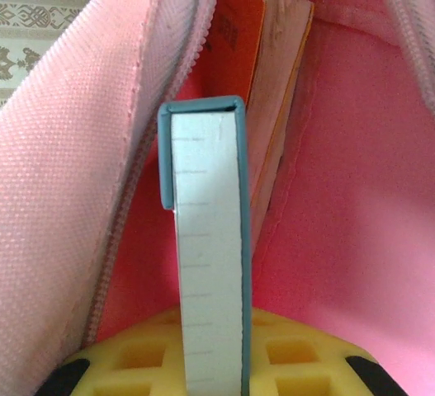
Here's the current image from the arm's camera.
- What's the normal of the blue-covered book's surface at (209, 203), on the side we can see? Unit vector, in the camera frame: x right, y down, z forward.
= [0.15, 0.07, -0.99]
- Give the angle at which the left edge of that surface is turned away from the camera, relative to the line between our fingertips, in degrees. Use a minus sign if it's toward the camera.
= -8
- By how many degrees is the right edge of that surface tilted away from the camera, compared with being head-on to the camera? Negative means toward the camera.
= 7
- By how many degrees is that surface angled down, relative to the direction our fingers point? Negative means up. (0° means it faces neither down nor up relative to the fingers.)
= -21
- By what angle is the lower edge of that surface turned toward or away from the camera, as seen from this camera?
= 5 degrees away.
